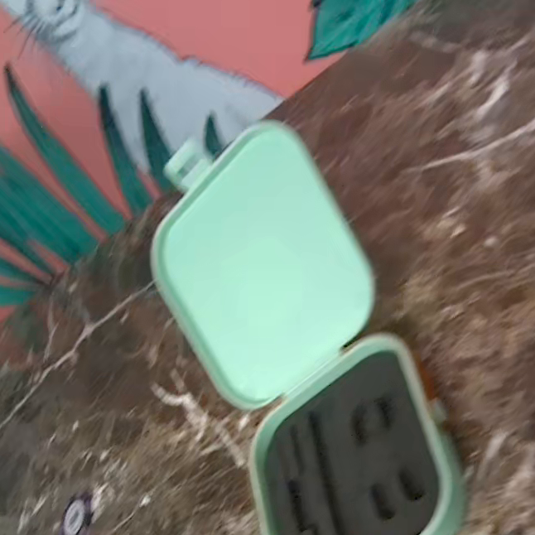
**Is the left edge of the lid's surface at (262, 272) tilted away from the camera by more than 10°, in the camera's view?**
yes

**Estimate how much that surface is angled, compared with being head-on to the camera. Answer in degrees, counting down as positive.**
0

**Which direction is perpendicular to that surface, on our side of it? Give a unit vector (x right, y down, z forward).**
[-0.41, -0.01, -0.91]

